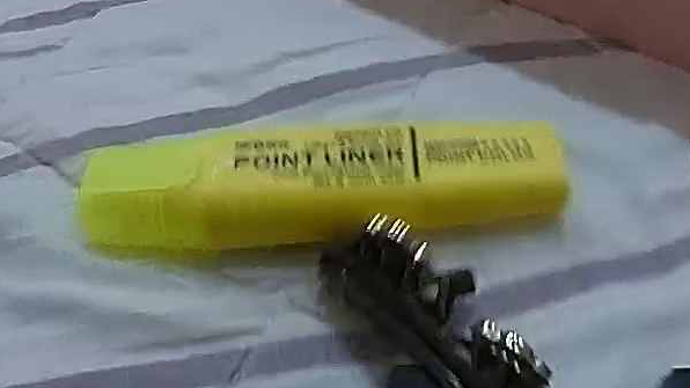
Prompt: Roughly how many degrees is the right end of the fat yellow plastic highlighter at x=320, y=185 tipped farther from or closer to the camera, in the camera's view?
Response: 4° closer to the camera

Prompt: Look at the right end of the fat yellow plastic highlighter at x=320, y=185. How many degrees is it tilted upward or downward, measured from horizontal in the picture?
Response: 5° upward

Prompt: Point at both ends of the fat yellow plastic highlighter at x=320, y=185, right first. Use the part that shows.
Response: x=569, y=167 and x=74, y=208

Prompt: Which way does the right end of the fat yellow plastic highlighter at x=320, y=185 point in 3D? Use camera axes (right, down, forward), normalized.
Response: x=1.00, y=-0.08, z=-0.04

